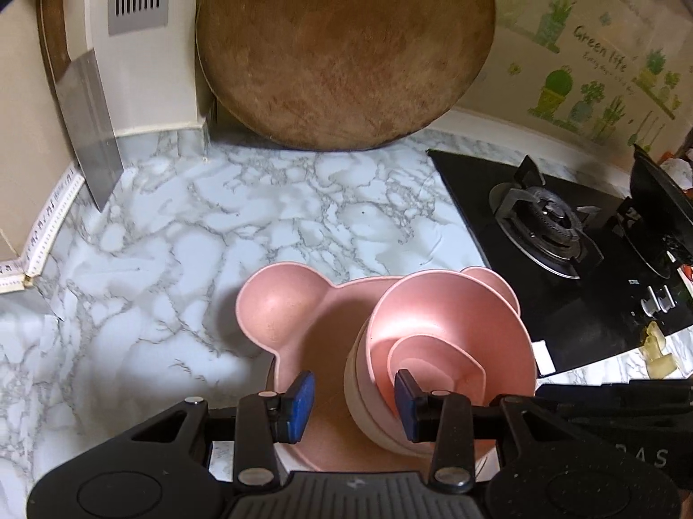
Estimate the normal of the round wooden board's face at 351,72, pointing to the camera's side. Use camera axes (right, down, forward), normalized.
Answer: (0.25, 0.80, -0.55)
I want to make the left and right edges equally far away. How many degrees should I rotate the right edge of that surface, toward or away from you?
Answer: Turn it toward me by 16 degrees
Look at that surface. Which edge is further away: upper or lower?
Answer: Lower
